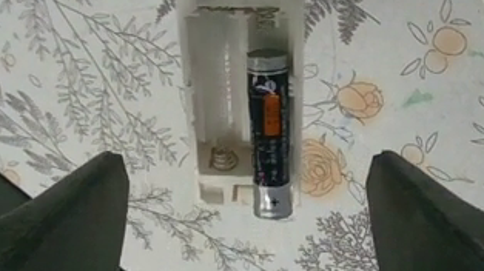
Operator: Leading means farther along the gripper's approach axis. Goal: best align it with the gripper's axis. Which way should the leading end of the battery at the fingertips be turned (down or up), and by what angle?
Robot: turn it 60 deg down
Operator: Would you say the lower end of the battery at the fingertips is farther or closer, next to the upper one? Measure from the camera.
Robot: farther
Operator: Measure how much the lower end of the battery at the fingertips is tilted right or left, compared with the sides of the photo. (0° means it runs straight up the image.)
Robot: 1 deg right
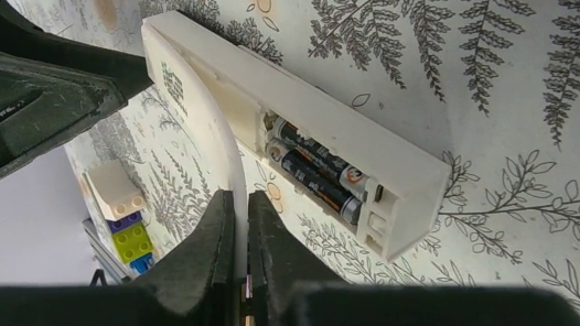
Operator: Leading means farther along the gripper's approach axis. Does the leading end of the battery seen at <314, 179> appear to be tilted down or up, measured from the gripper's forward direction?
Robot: down
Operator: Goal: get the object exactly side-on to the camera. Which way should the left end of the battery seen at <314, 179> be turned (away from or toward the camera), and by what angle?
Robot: turn it 32 deg toward the camera
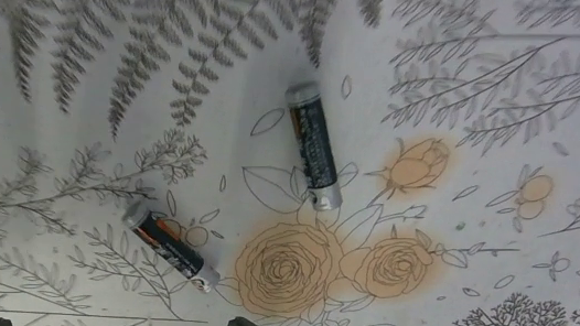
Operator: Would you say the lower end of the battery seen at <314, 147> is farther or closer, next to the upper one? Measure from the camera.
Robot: farther
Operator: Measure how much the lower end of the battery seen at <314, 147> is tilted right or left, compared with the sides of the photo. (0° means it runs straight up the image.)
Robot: 13 deg right
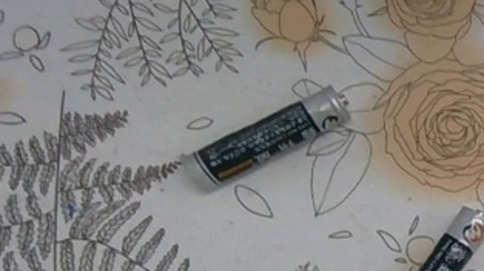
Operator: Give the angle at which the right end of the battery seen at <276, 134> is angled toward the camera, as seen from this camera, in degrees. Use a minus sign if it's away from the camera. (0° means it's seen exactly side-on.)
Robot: 6
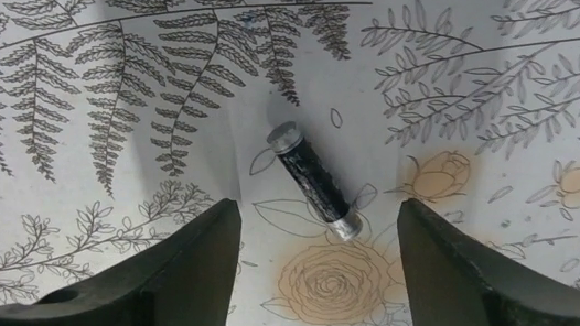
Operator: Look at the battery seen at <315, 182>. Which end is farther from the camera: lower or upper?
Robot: the lower end
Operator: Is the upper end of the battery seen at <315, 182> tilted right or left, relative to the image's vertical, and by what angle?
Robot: 35 deg left
